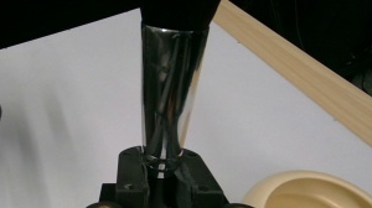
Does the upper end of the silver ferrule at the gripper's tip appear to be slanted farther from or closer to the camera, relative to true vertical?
Farther
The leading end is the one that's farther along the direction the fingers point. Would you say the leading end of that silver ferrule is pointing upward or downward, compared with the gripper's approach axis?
Down
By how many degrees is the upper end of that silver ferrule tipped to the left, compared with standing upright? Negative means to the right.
-4
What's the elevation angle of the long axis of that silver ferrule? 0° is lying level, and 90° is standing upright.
75°
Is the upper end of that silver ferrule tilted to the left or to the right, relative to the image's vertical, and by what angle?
Right by 5°
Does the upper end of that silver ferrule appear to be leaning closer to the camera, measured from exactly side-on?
Yes
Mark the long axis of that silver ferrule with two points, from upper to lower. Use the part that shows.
(174, 25) and (160, 177)
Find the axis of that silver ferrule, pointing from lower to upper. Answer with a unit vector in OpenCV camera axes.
(0.11, -0.86, -0.50)
